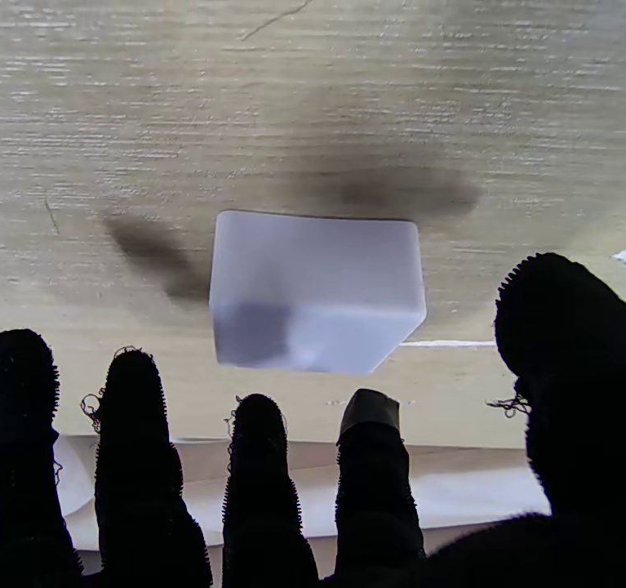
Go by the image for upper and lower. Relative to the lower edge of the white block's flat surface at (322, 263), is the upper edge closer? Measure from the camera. No.
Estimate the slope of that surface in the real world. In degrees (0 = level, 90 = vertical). 88 deg.
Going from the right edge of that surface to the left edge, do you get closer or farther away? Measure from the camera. Closer.
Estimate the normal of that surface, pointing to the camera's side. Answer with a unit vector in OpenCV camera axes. [0.13, -0.40, -0.91]
